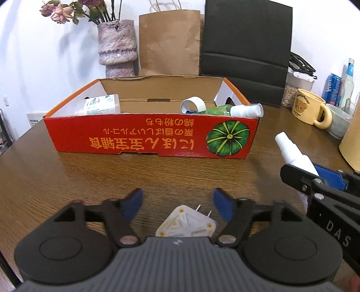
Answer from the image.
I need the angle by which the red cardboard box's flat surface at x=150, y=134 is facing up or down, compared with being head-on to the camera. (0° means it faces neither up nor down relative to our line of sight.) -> Down by 36 degrees
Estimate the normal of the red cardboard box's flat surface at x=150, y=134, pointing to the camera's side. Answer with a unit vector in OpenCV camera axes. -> x=-0.02, y=0.63, z=-0.77
